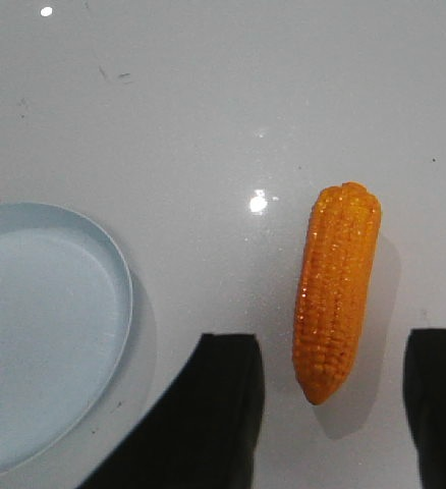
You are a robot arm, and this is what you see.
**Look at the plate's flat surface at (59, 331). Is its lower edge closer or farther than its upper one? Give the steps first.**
Normal (right, down, forward): x=-0.27, y=-0.42, z=-0.87
Result: Closer.

